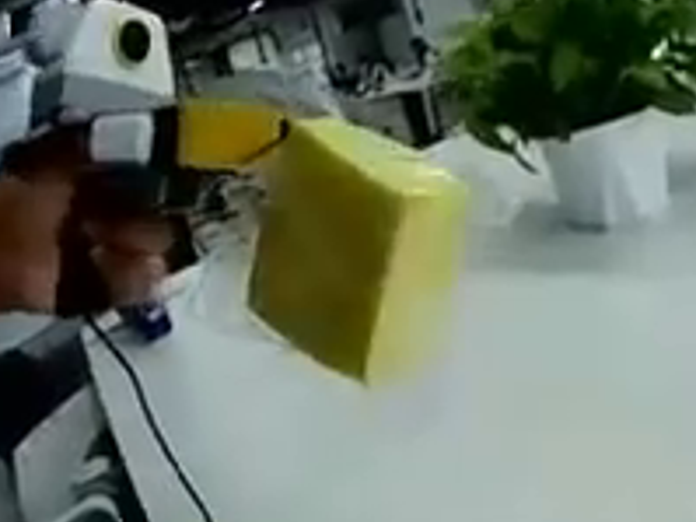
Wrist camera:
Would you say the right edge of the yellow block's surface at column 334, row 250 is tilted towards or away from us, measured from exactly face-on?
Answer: towards
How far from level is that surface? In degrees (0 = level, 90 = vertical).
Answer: 71 degrees
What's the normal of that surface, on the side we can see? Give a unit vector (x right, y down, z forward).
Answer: x=-0.66, y=0.08, z=-0.75
